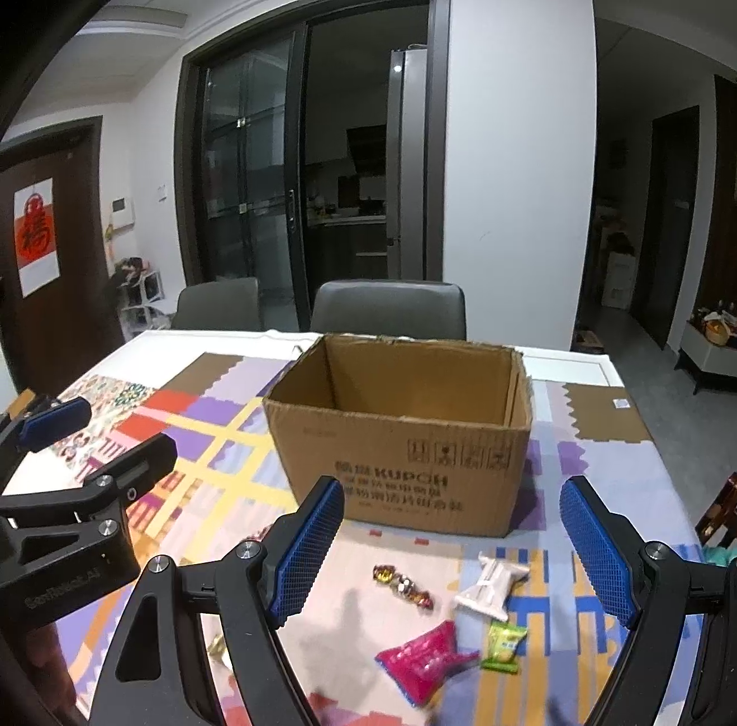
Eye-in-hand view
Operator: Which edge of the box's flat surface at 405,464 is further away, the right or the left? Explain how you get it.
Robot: Normal (right, down, forward): [-0.31, 0.48, -0.82]
Result: the left edge
